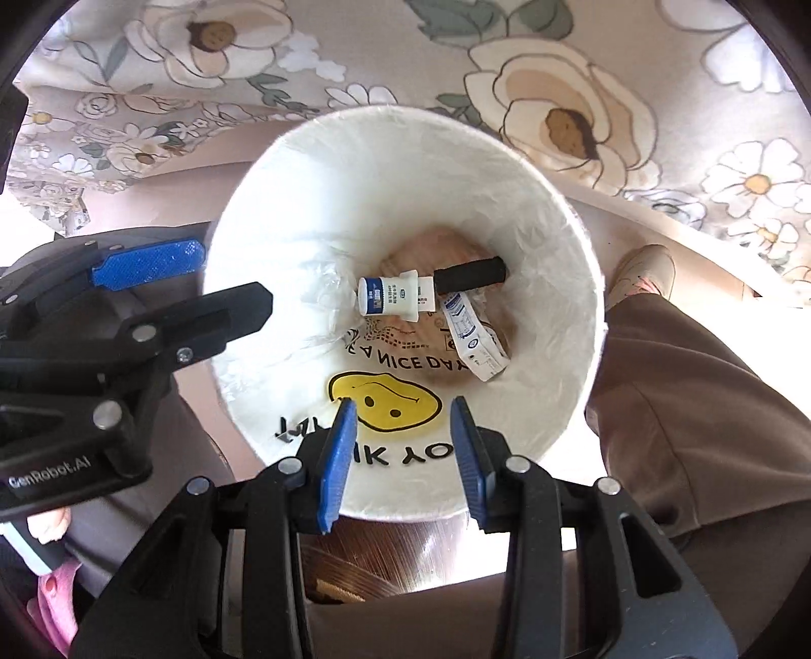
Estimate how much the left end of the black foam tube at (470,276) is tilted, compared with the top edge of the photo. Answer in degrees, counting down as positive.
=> 13
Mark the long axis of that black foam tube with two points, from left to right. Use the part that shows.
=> (433,284) and (507,268)
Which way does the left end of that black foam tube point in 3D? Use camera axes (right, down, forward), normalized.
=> [-0.95, 0.20, 0.25]
